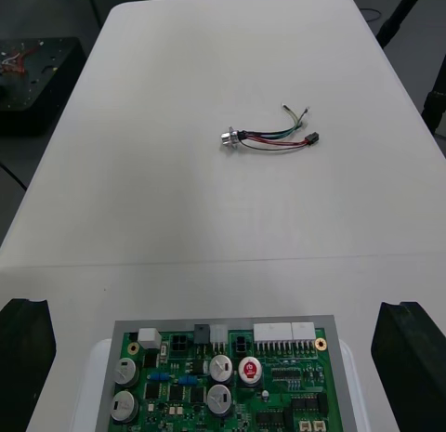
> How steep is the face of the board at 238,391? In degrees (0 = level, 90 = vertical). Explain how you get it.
Normal (right, down, forward): [-0.08, -0.51, -0.86]
Up: [-0.09, -0.55, -0.83]
Result: 3°.
